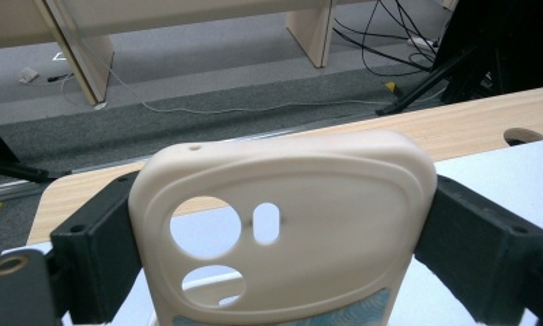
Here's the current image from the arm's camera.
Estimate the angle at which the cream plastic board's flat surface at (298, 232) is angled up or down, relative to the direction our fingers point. 5° down.
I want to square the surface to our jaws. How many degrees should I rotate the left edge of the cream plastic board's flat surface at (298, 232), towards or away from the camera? Turn it 4° away from the camera.
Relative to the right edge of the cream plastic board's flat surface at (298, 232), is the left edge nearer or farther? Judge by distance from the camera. Nearer.
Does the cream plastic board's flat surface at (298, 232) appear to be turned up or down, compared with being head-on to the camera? Down.
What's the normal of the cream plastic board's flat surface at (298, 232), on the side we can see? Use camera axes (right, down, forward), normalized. x=0.13, y=0.38, z=-0.92
